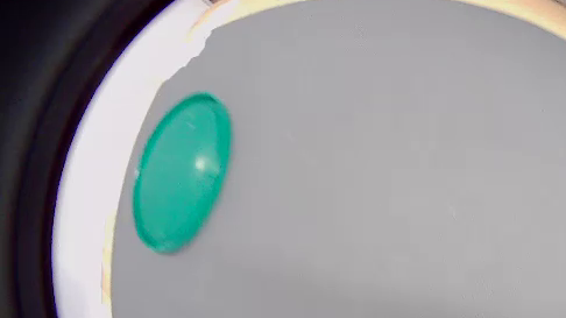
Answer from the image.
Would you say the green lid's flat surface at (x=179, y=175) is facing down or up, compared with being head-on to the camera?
Up.
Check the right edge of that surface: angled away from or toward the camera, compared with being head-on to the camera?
Toward the camera.
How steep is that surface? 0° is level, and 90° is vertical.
1 degree.
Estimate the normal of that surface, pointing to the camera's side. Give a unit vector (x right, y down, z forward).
x=-0.46, y=-0.28, z=-0.84
